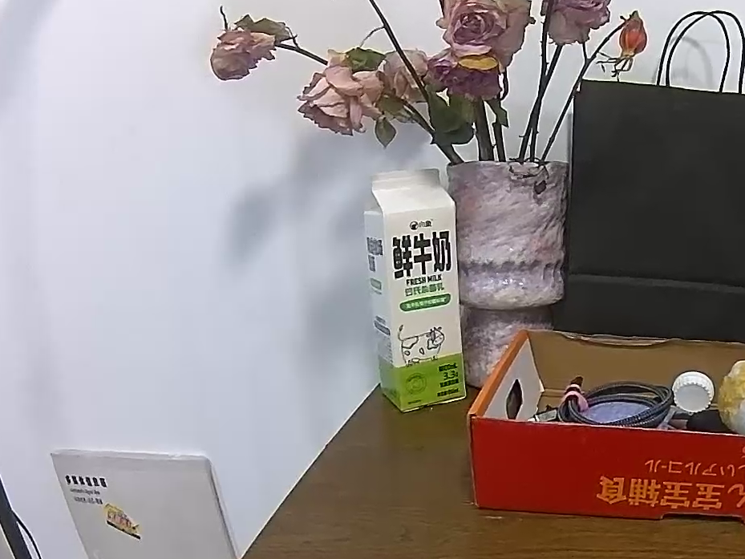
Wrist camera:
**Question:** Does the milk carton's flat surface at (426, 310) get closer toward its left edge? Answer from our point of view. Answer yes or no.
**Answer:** yes

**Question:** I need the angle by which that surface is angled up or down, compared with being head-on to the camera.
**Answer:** 11° down

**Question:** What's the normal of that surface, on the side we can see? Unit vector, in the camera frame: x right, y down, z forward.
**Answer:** x=0.26, y=0.13, z=-0.96

